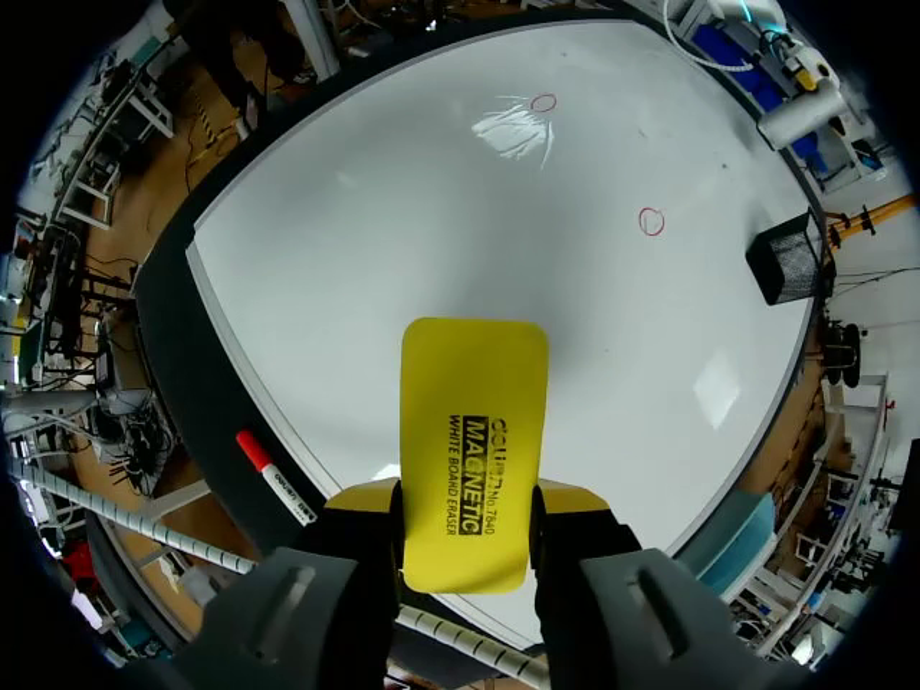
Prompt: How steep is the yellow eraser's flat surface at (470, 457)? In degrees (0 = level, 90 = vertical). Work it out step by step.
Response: Normal (right, down, forward): (-0.01, -0.11, -0.99)
Up: (-0.01, -0.07, -1.00)
Result: 3 deg

